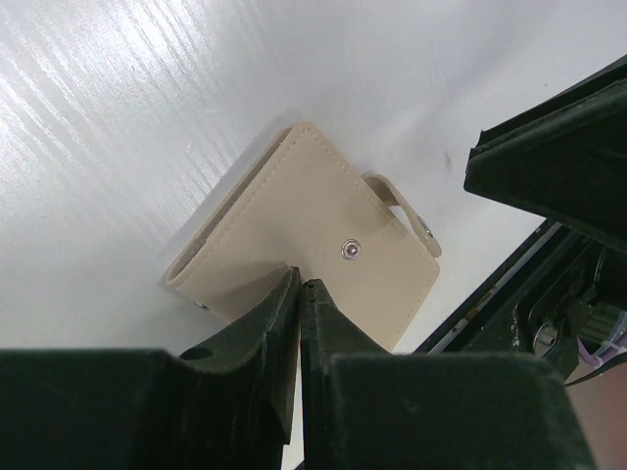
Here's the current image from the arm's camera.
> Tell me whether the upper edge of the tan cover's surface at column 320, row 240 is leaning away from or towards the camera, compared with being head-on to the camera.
Towards
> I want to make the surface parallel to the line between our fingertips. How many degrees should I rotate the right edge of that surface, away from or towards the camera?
Turn it towards the camera by 30 degrees
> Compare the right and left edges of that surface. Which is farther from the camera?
Right
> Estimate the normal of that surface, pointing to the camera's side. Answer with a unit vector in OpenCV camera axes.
x=0.49, y=0.19, z=-0.85
